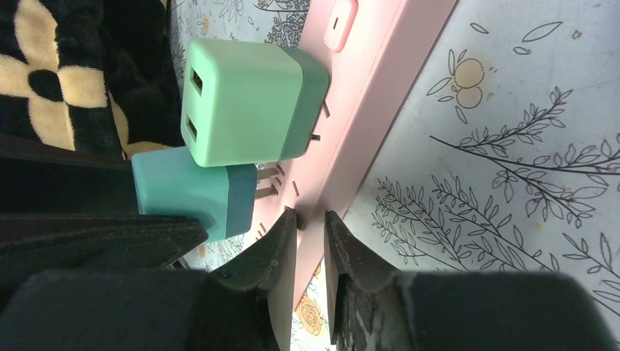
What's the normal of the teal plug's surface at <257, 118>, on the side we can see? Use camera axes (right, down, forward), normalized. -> [0.48, 0.62, -0.62]
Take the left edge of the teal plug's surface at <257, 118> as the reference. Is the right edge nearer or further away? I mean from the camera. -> Further away.
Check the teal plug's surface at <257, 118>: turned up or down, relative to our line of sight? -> Down.
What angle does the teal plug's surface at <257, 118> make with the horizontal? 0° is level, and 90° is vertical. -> 86°.
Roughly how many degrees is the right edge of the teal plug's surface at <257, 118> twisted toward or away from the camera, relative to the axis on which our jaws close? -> Away from the camera by 29°.
